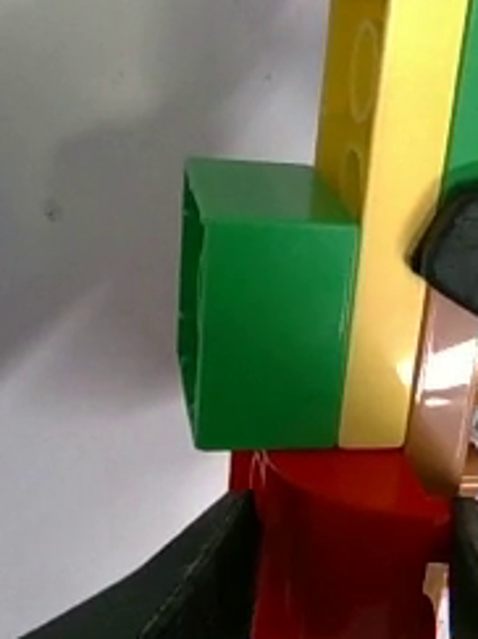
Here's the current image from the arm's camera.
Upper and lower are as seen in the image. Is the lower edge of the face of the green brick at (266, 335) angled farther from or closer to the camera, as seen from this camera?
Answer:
farther from the camera
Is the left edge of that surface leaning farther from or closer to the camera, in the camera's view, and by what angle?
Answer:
5° closer to the camera
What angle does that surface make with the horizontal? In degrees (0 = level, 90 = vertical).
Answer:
42°
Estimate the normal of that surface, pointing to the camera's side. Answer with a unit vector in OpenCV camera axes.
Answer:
[0.06, 0.36, -0.93]
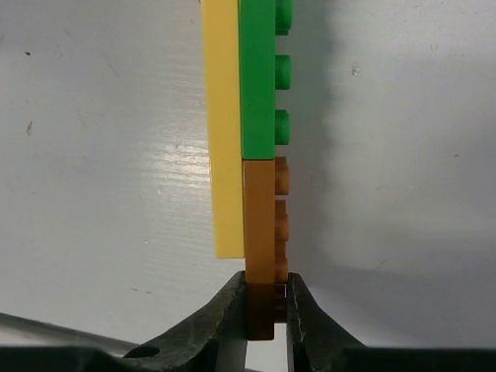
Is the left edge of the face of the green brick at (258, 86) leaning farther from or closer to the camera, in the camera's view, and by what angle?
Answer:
2° farther from the camera
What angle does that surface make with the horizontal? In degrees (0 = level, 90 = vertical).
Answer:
17°
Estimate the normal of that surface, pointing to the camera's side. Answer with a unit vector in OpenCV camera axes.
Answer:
[-0.05, 0.26, -0.97]
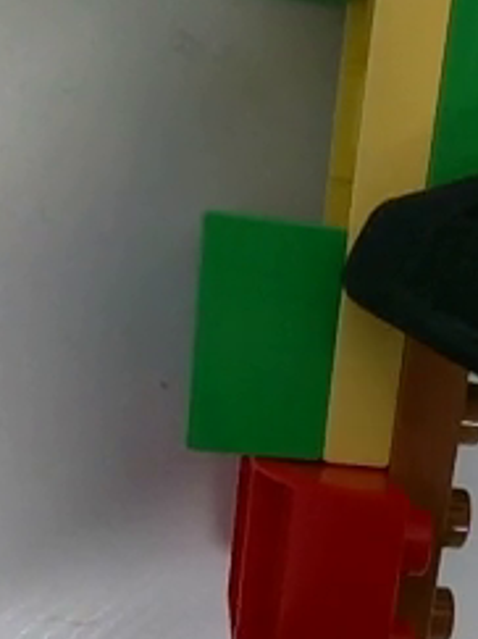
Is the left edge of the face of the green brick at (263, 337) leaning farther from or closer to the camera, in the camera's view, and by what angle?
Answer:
5° closer to the camera
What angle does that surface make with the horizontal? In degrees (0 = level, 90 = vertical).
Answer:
17°
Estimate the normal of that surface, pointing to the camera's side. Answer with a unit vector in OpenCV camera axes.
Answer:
[0.06, 0.07, -1.00]
